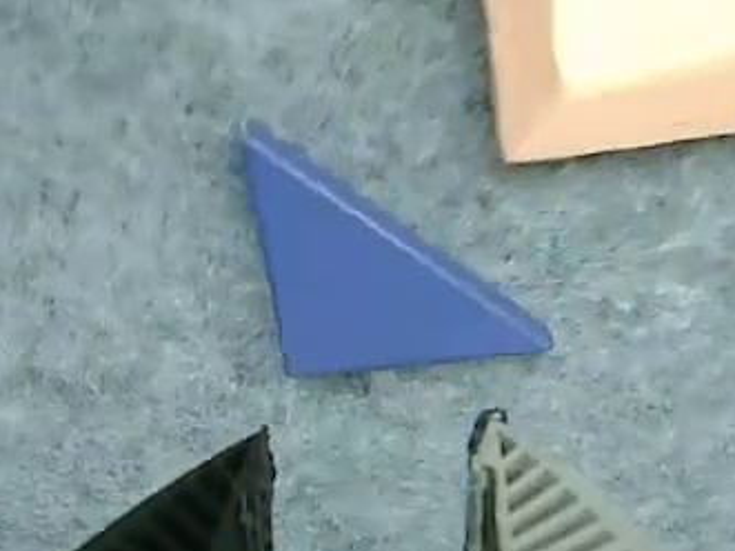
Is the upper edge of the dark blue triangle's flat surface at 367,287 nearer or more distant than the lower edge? Nearer.
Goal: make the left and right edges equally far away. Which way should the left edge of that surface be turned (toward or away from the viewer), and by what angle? 0°.
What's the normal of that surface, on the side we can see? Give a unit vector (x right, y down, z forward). x=0.00, y=0.43, z=-0.90
